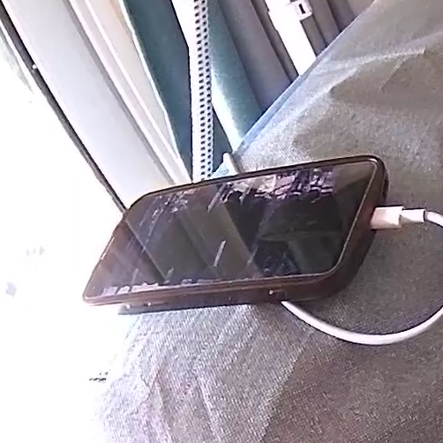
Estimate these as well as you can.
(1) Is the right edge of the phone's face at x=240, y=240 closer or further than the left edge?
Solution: closer
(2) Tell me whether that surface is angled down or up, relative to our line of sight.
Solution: up
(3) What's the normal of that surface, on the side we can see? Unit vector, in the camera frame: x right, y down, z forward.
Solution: (-0.46, -0.71, -0.54)
